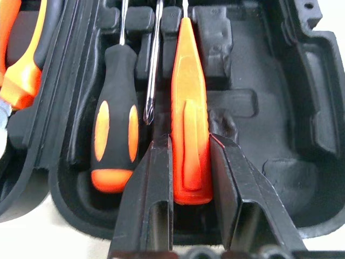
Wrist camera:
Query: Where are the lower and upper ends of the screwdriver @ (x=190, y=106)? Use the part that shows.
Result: (x=194, y=204) and (x=185, y=0)
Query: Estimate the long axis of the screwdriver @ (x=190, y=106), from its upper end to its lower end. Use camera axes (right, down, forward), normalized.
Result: (0.00, 0.89, -0.45)
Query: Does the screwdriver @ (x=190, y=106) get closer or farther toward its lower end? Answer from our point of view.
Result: closer
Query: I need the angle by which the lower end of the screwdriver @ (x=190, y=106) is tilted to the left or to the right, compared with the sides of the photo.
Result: to the right by 3°
